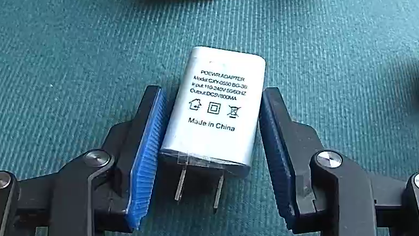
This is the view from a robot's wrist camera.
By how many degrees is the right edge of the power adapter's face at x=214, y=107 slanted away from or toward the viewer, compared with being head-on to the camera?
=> away by 3°
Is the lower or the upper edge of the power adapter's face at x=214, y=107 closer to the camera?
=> lower
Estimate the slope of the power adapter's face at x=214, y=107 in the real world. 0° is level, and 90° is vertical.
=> 7°
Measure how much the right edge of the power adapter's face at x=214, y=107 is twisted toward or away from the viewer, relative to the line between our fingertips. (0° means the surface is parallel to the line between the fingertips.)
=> away by 1°
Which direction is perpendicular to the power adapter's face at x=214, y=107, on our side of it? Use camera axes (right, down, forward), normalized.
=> [0.03, -0.40, -0.91]
